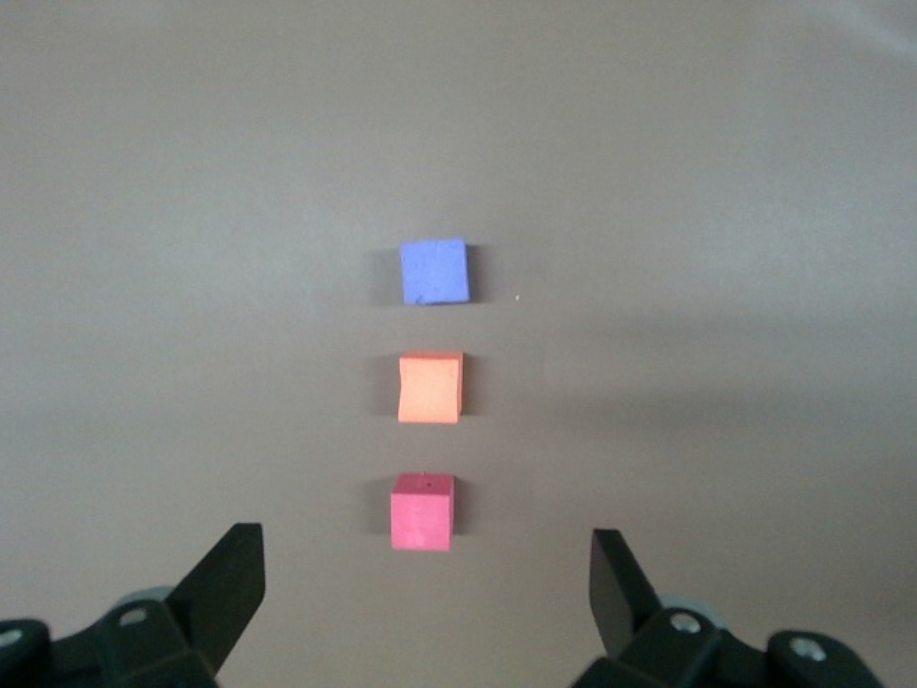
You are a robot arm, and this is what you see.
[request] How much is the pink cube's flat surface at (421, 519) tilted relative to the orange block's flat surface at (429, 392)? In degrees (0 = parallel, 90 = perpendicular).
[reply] 2 degrees
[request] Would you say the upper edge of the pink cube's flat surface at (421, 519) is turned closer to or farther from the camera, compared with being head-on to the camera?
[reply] Closer to the camera
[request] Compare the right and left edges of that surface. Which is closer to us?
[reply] The right edge
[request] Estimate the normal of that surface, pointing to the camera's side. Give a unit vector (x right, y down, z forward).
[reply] x=-0.09, y=0.10, z=-0.99
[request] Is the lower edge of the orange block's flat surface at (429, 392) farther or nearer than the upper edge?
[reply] Farther
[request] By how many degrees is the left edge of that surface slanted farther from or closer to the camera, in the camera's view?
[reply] 7 degrees farther from the camera
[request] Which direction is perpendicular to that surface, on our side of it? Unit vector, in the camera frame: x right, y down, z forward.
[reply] x=-0.06, y=0.08, z=-0.99
